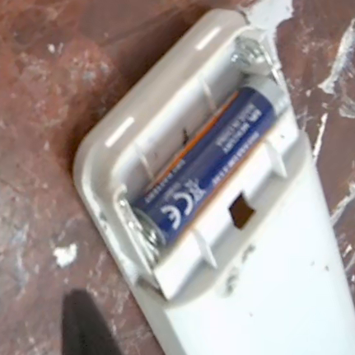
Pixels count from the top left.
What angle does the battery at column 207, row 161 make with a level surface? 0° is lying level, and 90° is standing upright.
0°

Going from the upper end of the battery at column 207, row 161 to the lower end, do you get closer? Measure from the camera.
Yes

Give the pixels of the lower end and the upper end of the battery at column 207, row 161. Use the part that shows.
column 145, row 234 and column 270, row 87

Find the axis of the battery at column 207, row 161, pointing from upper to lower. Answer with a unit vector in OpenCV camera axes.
[-0.63, 0.69, -0.36]

